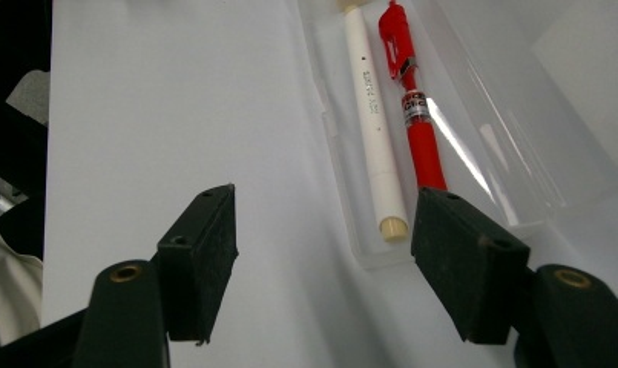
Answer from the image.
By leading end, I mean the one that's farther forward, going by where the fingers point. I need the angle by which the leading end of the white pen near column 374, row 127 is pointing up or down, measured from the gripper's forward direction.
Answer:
45 degrees up
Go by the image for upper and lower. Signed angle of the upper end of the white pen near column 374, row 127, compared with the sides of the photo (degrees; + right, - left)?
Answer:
-10
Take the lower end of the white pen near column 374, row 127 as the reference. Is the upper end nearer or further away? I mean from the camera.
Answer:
Further away
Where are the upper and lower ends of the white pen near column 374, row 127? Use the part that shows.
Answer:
column 351, row 4 and column 394, row 241
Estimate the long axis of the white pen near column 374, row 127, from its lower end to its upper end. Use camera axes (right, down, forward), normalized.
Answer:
(-0.06, -0.89, 0.46)
